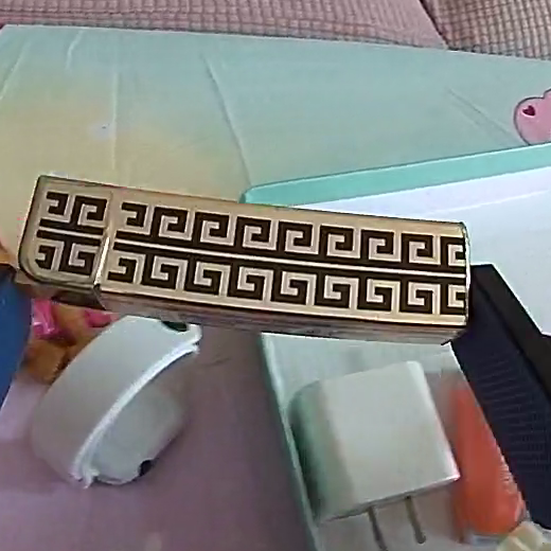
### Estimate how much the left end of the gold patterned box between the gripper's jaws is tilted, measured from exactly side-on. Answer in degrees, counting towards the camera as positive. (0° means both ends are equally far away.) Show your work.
Ends: left (x=23, y=232); right (x=470, y=287)
Axis, right to left (right, down, forward): [-0.99, -0.12, -0.04]
Result: 0

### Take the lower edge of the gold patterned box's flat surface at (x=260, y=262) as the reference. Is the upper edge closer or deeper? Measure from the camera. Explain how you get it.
Normal (right, down, forward): [0.09, -0.33, -0.94]
Result: deeper

